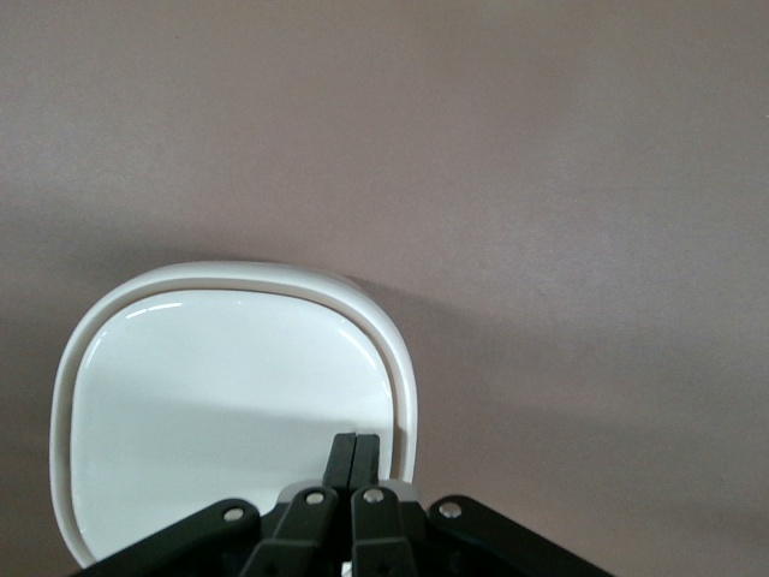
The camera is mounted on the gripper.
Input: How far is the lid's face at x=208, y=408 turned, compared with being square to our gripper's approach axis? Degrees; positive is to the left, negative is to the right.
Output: -2
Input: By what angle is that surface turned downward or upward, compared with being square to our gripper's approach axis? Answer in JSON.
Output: {"direction": "none", "degrees": 0}
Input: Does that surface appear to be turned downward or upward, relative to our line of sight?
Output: down
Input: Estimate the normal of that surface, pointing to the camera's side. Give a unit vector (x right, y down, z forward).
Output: (0.01, 0.13, -0.99)
